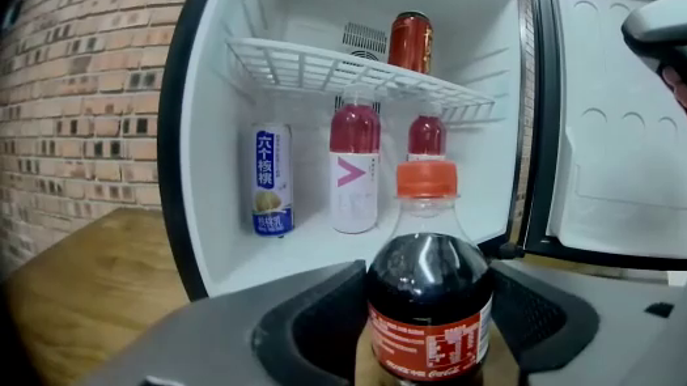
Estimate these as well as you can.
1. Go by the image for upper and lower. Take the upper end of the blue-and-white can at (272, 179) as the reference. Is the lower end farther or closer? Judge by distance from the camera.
Farther
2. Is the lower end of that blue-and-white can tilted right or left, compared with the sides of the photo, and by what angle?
Right by 3 degrees
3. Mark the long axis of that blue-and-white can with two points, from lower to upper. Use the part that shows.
(277, 235) and (272, 124)
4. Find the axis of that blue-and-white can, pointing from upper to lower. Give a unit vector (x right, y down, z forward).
[0.00, 0.96, 0.27]
